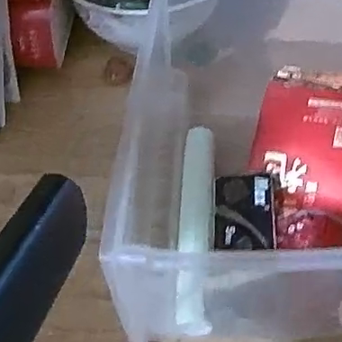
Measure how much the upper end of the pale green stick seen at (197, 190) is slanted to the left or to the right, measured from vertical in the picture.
right by 2°
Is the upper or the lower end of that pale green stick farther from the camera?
upper
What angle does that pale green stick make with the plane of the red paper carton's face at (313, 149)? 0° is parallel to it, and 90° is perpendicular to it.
17°
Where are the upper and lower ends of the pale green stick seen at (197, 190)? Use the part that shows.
(199, 126) and (195, 254)
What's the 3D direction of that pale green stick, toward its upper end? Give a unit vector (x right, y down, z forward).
[0.07, -0.77, 0.64]
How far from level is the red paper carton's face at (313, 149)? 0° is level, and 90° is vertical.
25°
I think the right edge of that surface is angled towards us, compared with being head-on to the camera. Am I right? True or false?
true
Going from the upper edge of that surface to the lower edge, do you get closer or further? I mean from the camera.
closer
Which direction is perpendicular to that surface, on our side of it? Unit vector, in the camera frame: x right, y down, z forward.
[-0.37, -0.36, -0.86]
